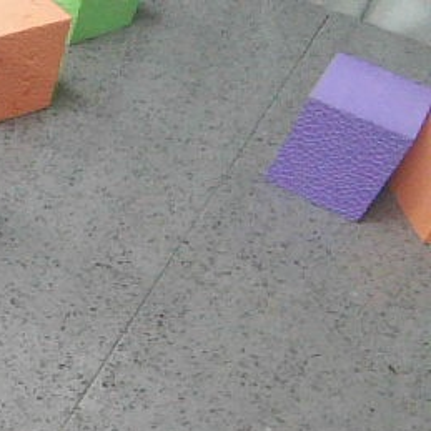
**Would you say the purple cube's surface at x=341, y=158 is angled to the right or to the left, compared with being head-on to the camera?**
Left

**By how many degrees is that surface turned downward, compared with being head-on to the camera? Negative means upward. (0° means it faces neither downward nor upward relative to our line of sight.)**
27

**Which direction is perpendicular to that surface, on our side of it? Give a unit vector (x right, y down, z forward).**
[-0.33, 0.49, -0.81]

